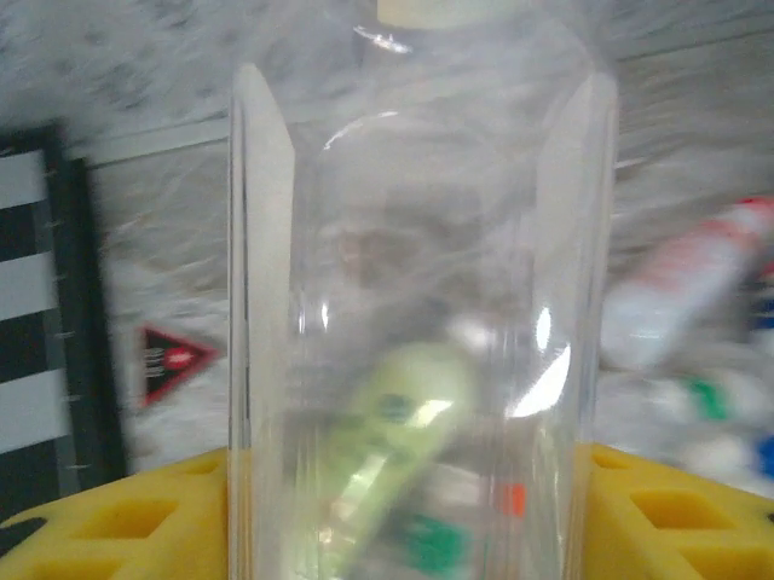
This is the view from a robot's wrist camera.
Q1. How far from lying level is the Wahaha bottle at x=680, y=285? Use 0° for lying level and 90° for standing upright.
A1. 7°

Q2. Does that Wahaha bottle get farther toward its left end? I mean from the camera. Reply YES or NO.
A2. NO

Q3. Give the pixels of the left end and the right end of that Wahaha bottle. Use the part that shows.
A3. x=604, y=360 and x=769, y=197

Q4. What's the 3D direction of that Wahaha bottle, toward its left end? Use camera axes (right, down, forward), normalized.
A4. (-0.77, 0.51, -0.39)

